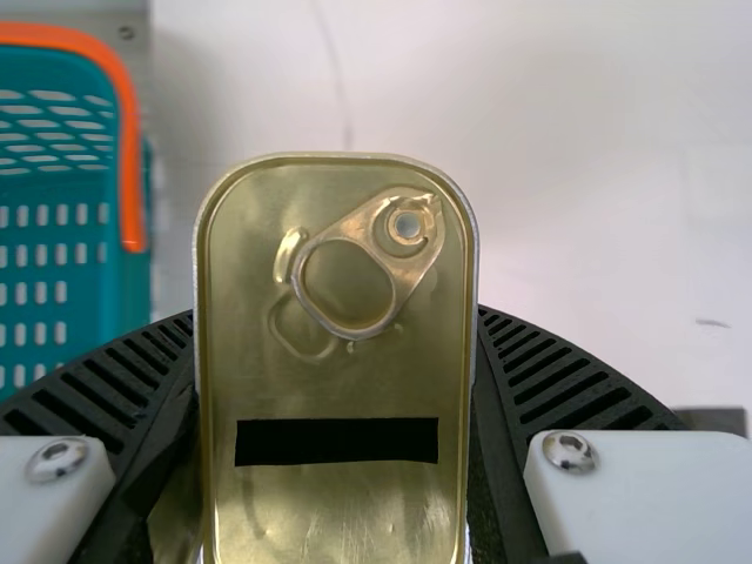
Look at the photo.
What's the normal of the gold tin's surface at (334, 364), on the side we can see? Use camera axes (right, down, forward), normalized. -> [0.06, 0.06, -1.00]
